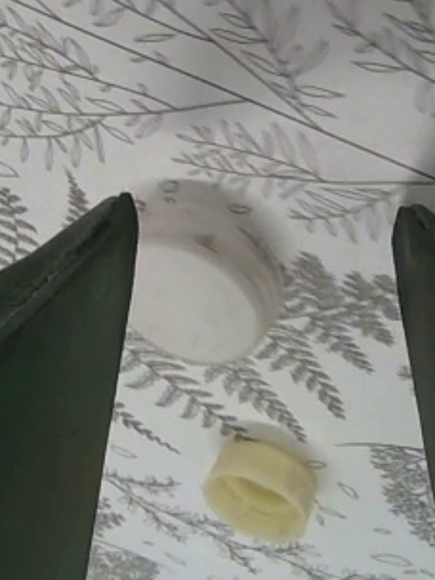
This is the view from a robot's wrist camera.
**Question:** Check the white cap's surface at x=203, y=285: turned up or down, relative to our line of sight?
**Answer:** Down.

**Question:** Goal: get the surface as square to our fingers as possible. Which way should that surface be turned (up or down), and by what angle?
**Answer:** Turn it down by 21°.

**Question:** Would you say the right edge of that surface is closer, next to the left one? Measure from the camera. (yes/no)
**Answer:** Yes.

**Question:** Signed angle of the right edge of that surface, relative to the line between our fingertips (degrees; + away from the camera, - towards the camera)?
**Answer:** -22

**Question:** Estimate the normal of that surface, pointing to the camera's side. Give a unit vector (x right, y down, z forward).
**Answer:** x=-0.43, y=0.61, z=-0.67

